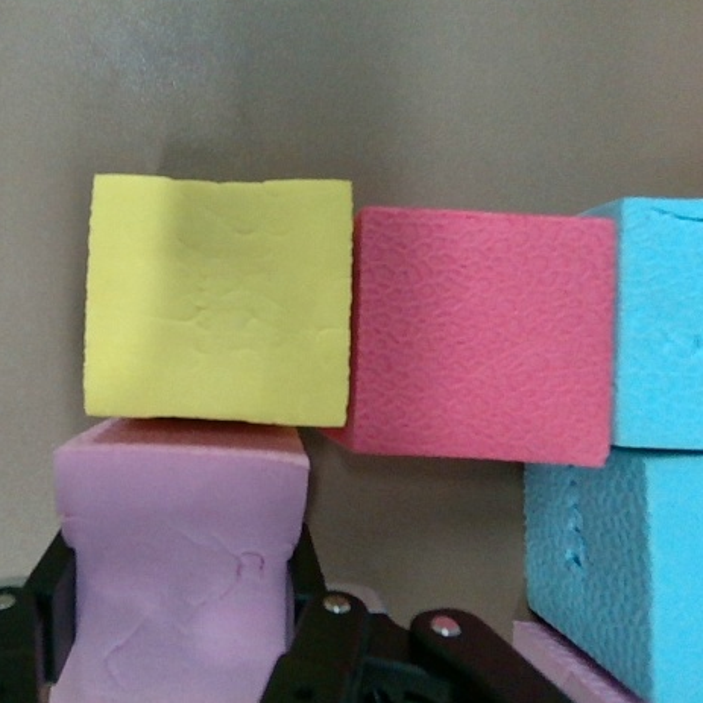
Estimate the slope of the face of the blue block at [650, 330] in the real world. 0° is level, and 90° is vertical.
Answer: 1 degree
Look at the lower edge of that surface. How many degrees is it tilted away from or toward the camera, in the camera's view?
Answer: toward by 4 degrees
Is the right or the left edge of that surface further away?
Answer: right
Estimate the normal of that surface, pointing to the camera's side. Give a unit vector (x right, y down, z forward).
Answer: (0.19, -0.03, -0.98)
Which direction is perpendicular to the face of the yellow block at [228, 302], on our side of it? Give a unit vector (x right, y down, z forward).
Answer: (0.19, -0.06, -0.98)
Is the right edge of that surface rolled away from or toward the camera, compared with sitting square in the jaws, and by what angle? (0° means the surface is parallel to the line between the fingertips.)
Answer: toward by 1 degree
